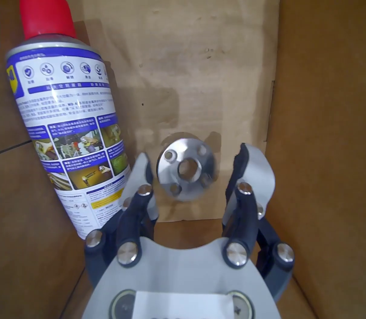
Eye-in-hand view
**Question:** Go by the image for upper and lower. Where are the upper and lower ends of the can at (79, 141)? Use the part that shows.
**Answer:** (58, 34) and (104, 230)

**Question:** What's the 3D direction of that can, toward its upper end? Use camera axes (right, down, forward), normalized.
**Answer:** (-0.03, -0.93, -0.36)

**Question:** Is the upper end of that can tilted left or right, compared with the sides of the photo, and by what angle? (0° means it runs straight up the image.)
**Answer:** 13 degrees left

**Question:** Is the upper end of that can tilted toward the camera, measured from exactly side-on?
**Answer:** yes

